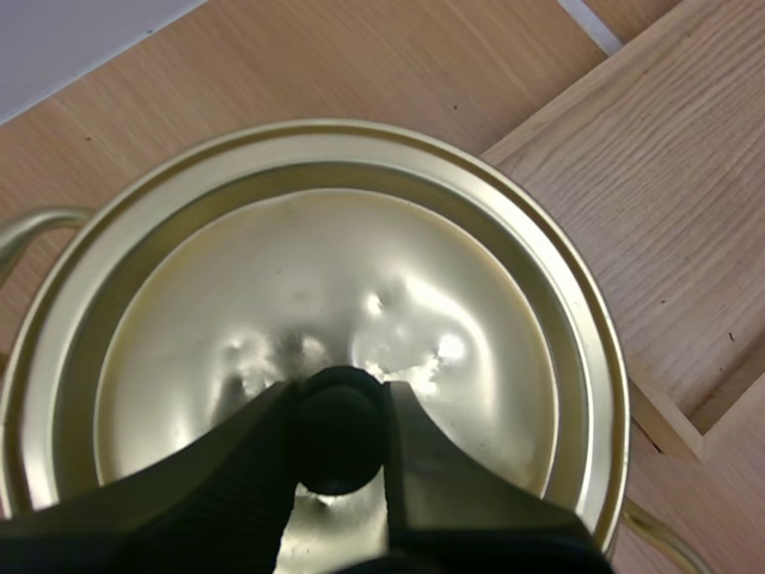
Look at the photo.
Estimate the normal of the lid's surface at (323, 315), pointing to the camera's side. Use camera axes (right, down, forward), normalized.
(0.07, -0.05, -1.00)

